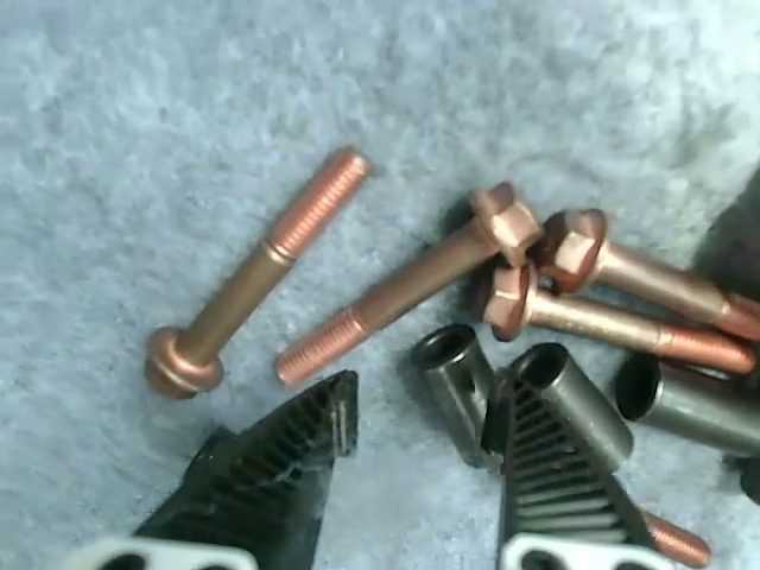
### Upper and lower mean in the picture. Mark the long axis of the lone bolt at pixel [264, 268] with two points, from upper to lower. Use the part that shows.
[359, 151] and [161, 393]

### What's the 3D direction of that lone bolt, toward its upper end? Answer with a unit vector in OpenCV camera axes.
[0.65, -0.72, -0.26]

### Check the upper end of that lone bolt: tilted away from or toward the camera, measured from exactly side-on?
toward

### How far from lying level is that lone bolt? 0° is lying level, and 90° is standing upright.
4 deg

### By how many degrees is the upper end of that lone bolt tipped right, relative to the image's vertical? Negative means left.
39

